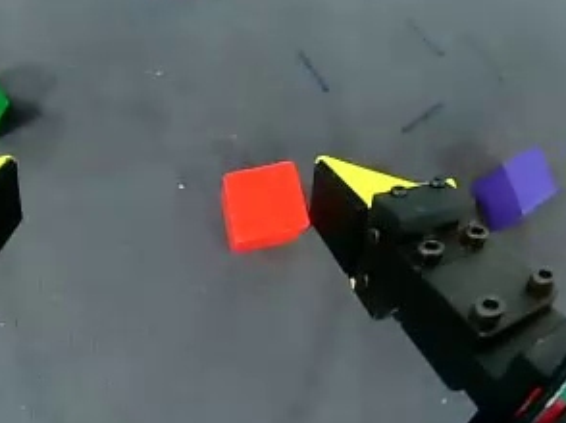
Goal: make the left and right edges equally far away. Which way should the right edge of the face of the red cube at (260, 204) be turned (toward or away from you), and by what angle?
turn it toward me by 8°
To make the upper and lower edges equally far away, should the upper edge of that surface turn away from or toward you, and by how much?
turn it toward me by 15°
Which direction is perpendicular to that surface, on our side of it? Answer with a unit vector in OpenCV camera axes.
(0.17, -0.24, -0.96)
